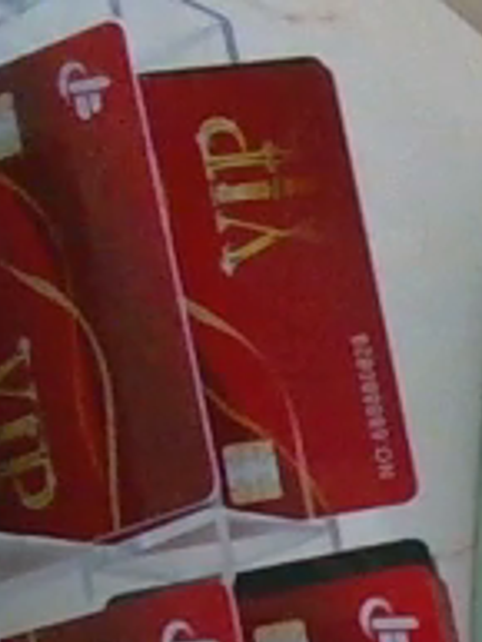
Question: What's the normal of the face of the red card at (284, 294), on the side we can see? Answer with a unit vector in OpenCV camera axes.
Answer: (-0.22, -0.45, -0.86)

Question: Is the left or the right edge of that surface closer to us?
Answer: the right edge

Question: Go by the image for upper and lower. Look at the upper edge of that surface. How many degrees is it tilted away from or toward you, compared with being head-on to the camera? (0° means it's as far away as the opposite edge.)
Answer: away from me by 29 degrees

